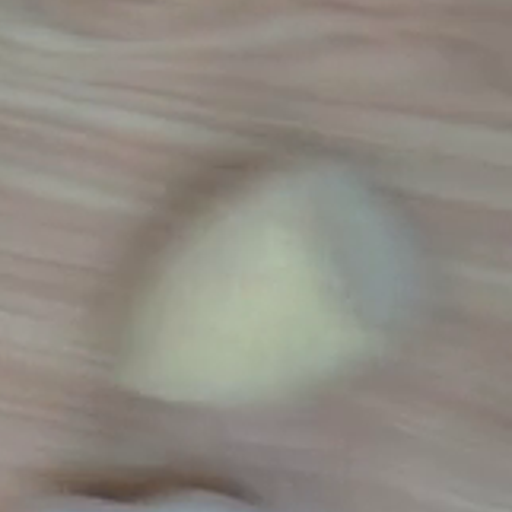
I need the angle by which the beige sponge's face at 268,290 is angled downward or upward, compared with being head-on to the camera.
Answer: Down by 2°
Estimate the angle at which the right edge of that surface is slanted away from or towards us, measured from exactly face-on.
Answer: Away by 9°
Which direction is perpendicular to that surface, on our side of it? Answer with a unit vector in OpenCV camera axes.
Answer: [0.15, 0.01, -0.99]
